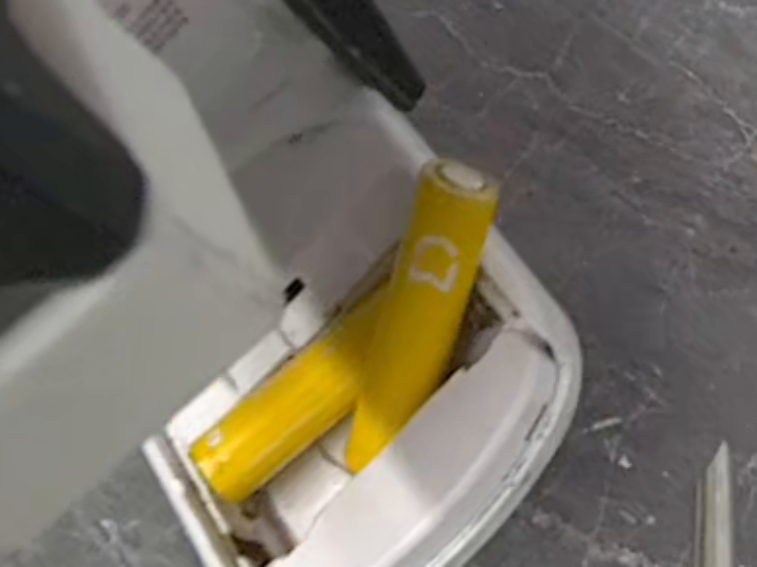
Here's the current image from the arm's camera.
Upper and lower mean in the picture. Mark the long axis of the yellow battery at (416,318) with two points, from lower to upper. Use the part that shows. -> (361,473) and (470,168)
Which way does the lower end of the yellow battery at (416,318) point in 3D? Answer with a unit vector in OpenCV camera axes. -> x=-0.33, y=0.90, z=0.27
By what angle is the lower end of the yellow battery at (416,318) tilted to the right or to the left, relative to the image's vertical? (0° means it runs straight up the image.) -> left by 20°
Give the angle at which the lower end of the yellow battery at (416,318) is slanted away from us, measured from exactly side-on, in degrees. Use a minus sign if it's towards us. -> 17
